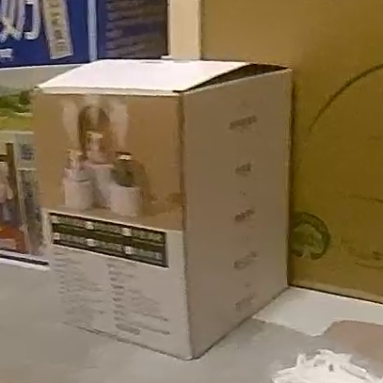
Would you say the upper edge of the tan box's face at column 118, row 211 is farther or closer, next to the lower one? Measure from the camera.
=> Closer.
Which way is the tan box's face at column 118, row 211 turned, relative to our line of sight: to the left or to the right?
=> Left.
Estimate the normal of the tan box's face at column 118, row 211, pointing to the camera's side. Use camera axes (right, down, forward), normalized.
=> [-0.58, 0.26, -0.77]
